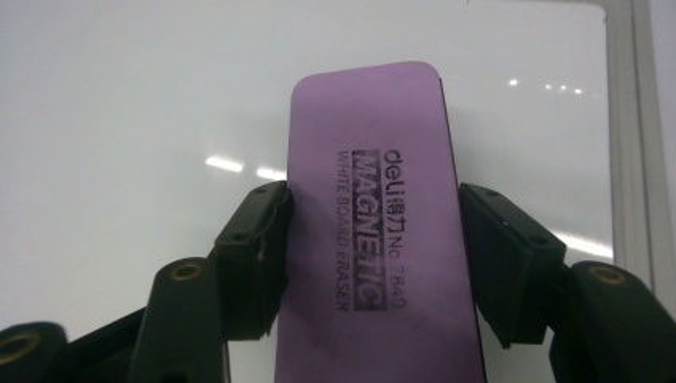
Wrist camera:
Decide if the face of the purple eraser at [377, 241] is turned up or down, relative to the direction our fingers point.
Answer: Up.
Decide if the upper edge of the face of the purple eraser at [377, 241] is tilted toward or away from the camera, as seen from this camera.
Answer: Away.
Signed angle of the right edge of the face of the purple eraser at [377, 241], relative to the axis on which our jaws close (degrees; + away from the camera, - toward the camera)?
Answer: -11
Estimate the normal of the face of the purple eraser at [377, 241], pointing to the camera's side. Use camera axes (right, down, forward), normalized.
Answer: (-0.18, -0.33, -0.93)
